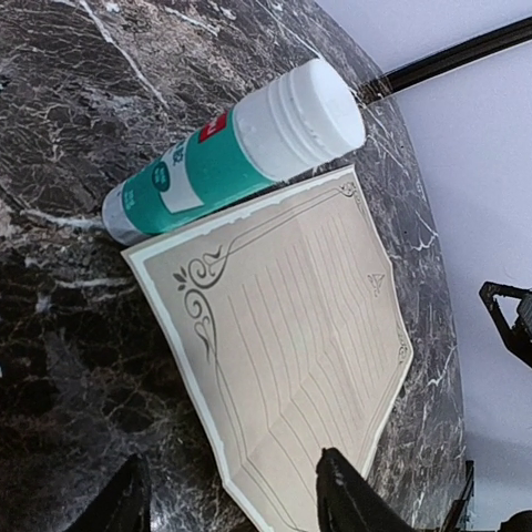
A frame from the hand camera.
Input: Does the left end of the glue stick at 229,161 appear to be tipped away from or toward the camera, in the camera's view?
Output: away
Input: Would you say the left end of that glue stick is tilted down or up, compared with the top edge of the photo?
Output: down
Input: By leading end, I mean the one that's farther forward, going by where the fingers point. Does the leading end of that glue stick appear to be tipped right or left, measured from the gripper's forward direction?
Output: left
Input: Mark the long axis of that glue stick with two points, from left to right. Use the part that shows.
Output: 107,230 and 354,99
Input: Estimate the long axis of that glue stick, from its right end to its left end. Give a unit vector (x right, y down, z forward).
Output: [-0.78, 0.21, 0.59]
